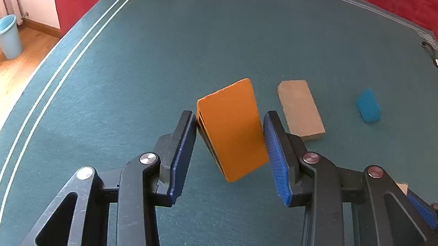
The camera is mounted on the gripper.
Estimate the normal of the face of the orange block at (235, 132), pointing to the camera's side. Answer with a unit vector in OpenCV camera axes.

(0.32, 0.39, -0.87)

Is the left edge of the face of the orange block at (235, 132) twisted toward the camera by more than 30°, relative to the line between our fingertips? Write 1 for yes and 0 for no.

0

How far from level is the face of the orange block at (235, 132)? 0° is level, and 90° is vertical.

52°

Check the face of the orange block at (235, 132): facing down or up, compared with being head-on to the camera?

Down

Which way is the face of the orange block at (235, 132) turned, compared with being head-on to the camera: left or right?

Right

